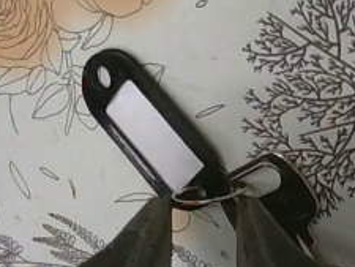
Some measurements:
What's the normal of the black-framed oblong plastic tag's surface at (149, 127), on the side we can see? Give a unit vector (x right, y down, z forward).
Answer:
x=-0.57, y=0.33, z=-0.76
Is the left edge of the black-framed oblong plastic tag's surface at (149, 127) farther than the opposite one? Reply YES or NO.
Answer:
YES
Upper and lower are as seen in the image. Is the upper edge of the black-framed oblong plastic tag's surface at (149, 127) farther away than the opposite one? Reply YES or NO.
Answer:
NO
